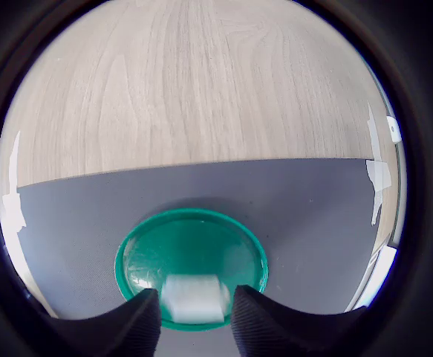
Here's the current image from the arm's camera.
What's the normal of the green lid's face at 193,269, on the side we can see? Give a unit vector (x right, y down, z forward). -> (0.12, 0.04, -0.99)
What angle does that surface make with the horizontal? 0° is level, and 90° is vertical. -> 2°
